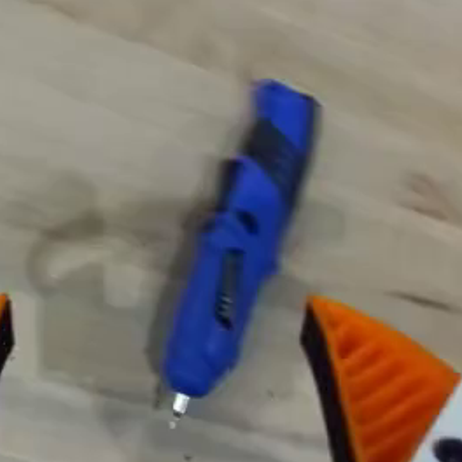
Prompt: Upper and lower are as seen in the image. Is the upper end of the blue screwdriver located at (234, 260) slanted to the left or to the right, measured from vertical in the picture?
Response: right

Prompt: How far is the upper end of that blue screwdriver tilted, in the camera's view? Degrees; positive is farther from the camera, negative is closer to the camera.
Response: 5

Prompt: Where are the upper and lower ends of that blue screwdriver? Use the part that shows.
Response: (297, 88) and (172, 426)

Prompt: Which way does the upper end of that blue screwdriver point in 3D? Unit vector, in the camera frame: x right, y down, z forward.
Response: [0.34, -0.93, 0.13]

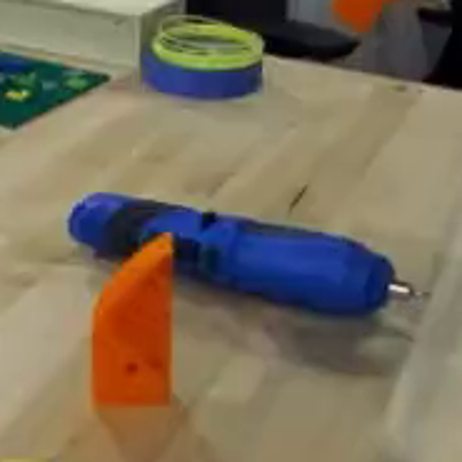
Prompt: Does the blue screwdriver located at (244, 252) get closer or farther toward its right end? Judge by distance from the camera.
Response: closer

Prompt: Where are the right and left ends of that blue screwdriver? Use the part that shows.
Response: (412, 298) and (72, 204)

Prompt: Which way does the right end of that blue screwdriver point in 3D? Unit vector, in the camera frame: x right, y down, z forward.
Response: [0.91, 0.24, -0.35]

